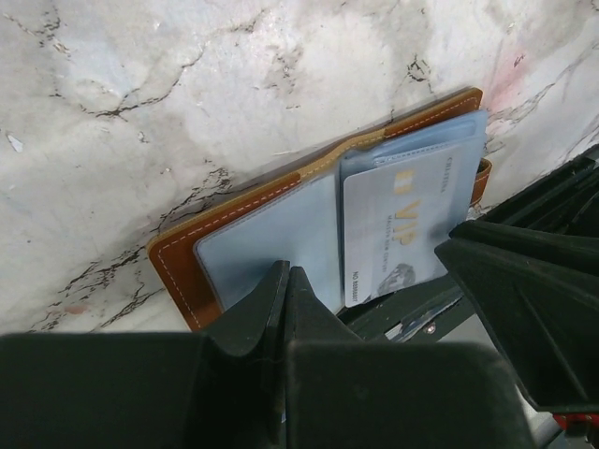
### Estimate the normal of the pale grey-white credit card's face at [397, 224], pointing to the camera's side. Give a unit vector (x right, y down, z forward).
(0.36, 0.59, -0.72)

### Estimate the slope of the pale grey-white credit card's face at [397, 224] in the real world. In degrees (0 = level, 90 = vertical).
10°

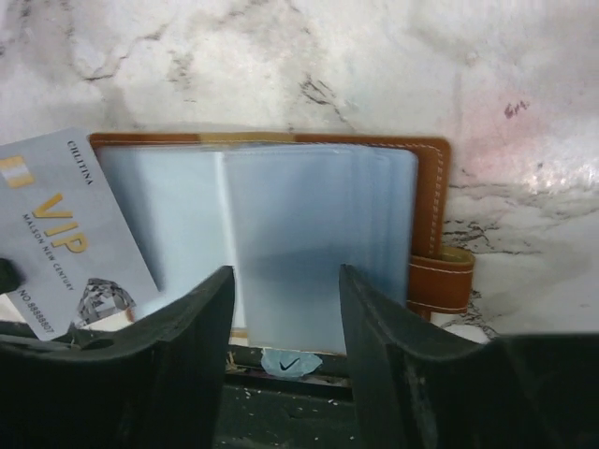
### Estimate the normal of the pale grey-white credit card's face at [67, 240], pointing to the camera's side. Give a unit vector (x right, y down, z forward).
(0.44, 0.38, -0.81)

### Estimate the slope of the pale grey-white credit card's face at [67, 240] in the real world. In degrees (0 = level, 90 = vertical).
47°

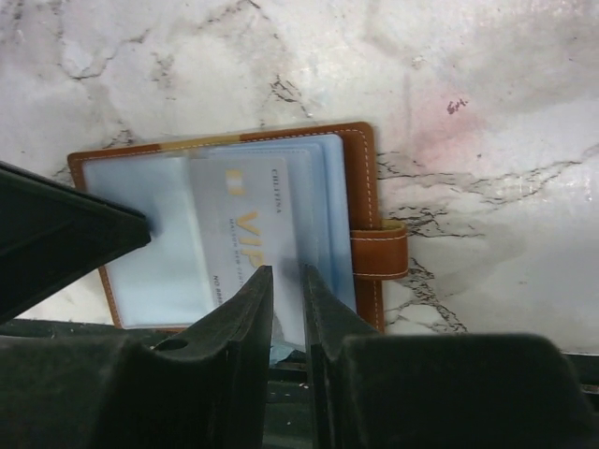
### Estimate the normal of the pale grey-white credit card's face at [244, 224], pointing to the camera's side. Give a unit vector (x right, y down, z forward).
(-0.47, 0.30, -0.83)

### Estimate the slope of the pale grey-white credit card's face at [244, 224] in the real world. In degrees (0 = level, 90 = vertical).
10°

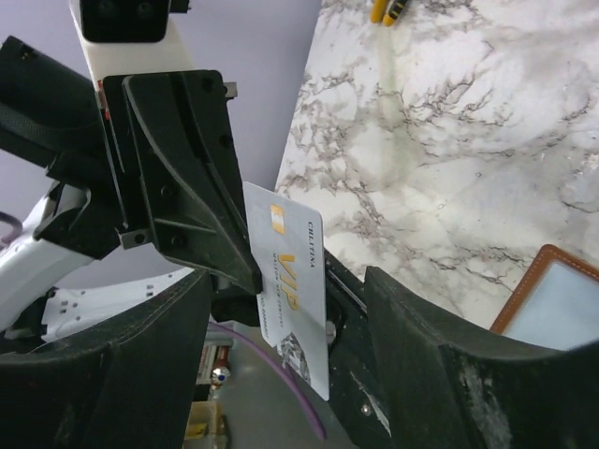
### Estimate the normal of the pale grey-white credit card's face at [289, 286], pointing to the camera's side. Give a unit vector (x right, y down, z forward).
(-0.79, 0.29, -0.54)

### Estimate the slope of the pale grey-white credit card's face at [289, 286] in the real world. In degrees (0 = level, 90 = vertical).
26°

